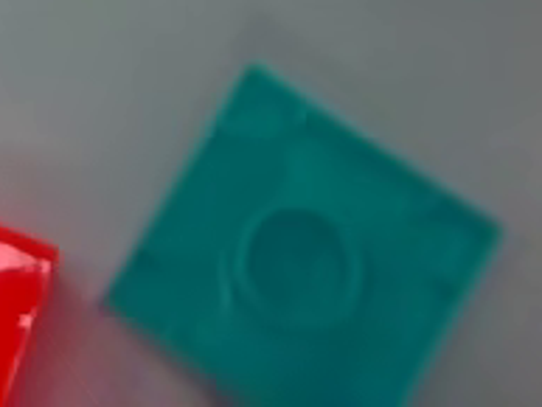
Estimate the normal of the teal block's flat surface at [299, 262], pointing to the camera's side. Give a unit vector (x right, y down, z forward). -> (0.23, -0.09, -0.97)
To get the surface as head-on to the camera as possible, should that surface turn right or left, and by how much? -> turn it left by 14 degrees
